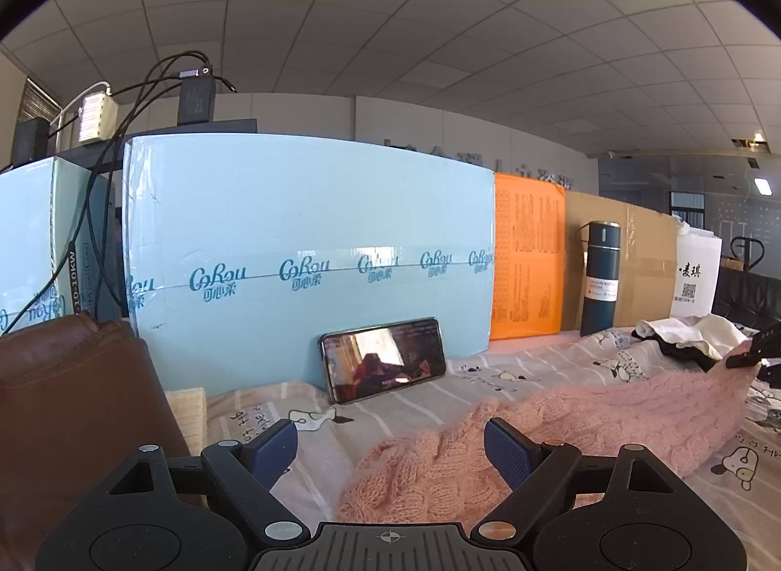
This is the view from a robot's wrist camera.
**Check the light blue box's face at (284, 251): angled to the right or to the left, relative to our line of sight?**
To the right

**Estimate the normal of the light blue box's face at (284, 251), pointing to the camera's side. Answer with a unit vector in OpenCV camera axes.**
[0.58, 0.08, -0.81]

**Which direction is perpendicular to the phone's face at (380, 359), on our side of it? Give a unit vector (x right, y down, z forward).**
[0.53, -0.27, -0.80]

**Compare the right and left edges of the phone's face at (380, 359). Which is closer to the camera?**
The left edge

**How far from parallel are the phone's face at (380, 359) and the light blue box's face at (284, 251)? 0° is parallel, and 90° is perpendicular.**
21°

